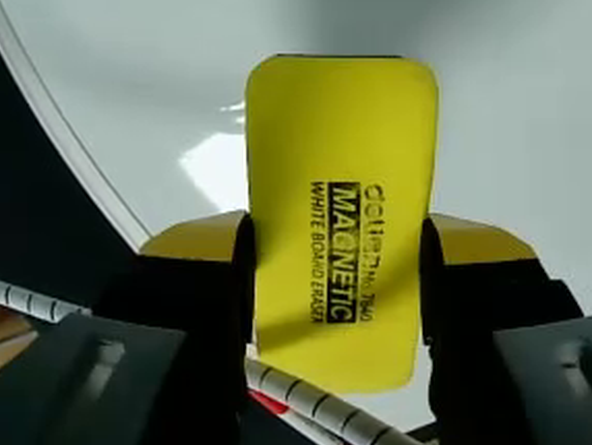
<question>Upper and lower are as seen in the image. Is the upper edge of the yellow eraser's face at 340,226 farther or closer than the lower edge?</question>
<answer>closer</answer>
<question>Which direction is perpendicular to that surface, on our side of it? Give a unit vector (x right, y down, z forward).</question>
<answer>x=-0.10, y=0.42, z=-0.90</answer>
